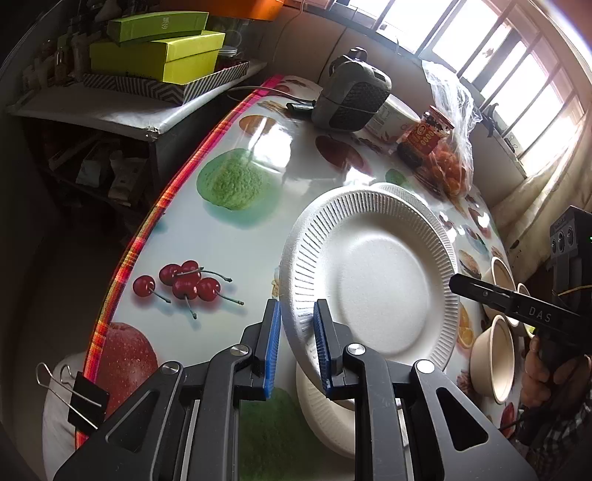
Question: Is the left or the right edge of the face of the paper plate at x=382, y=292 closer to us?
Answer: The left edge

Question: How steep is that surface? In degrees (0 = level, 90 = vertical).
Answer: 8 degrees

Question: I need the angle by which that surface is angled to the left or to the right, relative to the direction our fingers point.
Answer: To the right by 21 degrees

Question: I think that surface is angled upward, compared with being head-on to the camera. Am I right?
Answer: Yes

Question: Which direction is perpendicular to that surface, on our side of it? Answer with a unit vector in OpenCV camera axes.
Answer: (0.31, -0.38, -0.87)

